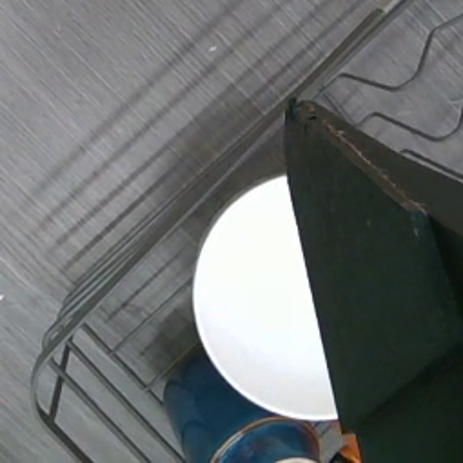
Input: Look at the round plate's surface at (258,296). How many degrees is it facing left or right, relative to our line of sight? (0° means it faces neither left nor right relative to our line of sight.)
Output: 19 degrees right.
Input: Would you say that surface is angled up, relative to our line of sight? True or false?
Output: False.
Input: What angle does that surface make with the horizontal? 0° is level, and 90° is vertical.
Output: 5 degrees.
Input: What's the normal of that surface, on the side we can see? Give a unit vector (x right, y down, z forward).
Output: (0.28, 0.24, -0.93)
